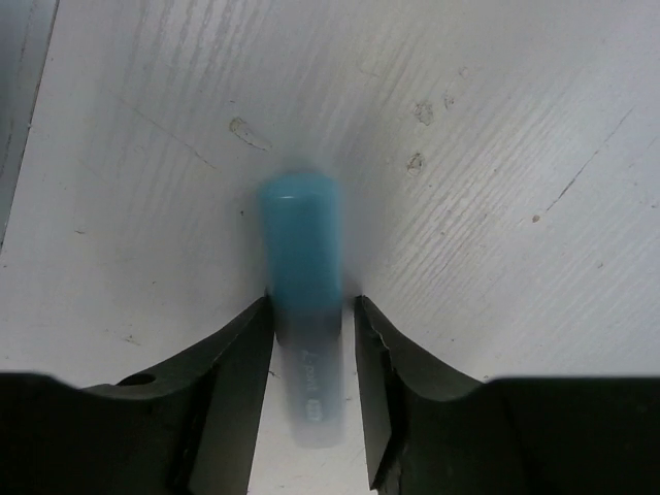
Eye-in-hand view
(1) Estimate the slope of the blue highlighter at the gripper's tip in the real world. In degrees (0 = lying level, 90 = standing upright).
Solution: 1°
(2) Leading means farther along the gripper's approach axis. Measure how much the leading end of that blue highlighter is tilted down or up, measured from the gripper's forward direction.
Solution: 68° up
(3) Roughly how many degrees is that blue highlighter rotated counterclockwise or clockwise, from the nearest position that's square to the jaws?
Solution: 2° counterclockwise
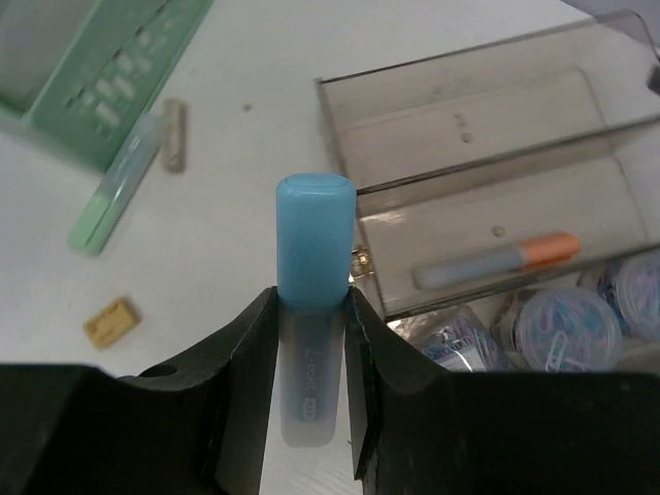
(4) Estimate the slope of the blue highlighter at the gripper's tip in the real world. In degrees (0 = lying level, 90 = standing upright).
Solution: 34°
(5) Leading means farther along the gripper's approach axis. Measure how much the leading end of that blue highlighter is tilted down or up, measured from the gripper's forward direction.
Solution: 63° up
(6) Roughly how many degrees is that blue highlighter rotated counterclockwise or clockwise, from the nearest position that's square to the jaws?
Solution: 3° clockwise
